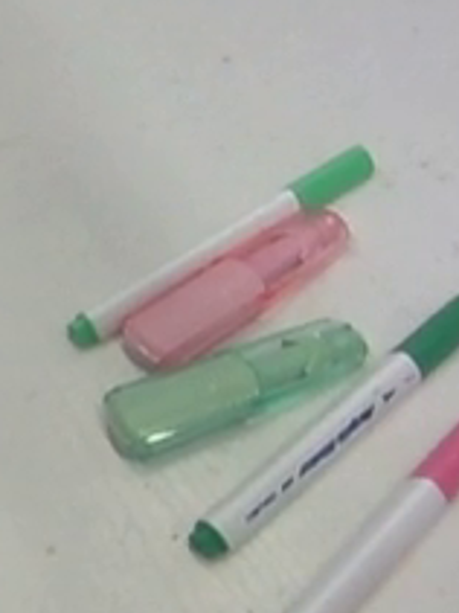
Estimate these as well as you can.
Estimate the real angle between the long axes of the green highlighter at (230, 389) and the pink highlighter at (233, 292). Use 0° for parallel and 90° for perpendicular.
14 deg
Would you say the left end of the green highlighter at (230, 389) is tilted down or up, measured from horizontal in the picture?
down
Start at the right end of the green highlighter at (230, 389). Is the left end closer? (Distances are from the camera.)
yes
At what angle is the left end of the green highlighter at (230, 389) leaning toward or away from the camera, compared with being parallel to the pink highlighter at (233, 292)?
6 deg away
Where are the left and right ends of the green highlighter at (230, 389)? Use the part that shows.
(107, 435) and (363, 339)
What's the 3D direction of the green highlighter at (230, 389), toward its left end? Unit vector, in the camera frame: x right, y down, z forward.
x=-0.89, y=0.38, z=-0.27
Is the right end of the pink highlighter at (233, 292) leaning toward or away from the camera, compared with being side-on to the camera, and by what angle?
23 deg away
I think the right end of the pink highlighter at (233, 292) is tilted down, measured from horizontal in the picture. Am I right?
no
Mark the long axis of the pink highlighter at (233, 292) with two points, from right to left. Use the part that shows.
(343, 221) and (131, 358)
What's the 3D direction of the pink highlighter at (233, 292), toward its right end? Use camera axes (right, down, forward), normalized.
x=0.75, y=-0.54, z=0.39
